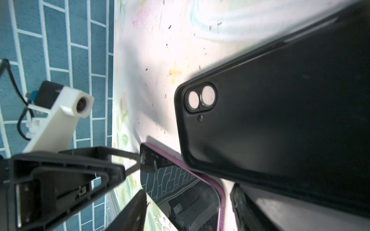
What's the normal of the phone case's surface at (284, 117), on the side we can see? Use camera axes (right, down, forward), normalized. [-0.77, 0.02, -0.64]
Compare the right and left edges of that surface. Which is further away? The left edge
